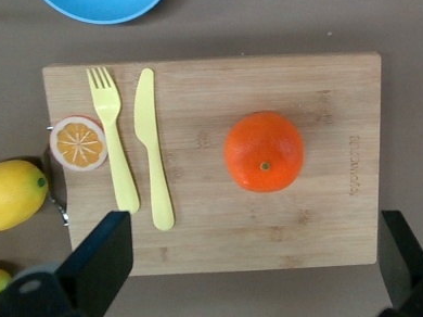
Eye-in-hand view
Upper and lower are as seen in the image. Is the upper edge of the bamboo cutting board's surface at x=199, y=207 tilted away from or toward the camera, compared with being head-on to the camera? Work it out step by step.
Normal (right, down, forward): x=-0.12, y=0.43, z=-0.90
Result: Toward.
